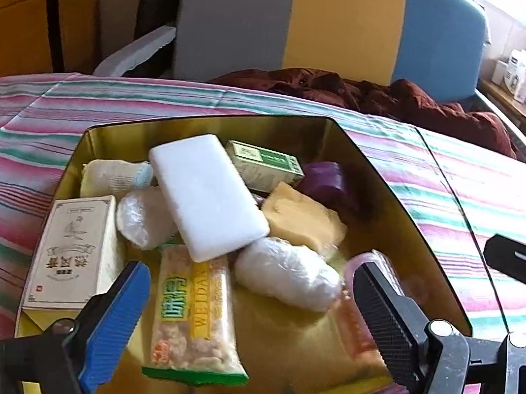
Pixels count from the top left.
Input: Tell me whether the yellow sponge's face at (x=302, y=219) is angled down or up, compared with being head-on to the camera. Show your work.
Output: Normal (right, down, forward): x=0.28, y=-0.76, z=-0.59
Result: Up.
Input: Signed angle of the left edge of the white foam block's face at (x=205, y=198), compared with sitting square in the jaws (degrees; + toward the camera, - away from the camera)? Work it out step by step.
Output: Normal (right, down, forward): x=0.25, y=-0.55, z=-0.79
Line between the fingertips: x=1.00, y=0.00, z=0.05
Result: 12
